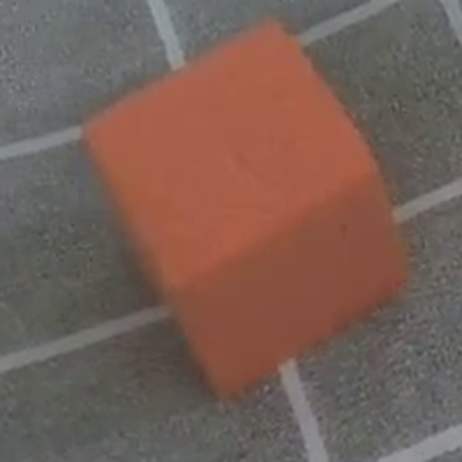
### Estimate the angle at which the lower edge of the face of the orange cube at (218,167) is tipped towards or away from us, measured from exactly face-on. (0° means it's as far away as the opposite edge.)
32 degrees towards us

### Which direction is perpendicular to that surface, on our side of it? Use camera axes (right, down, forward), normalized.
(-0.14, -0.49, -0.86)

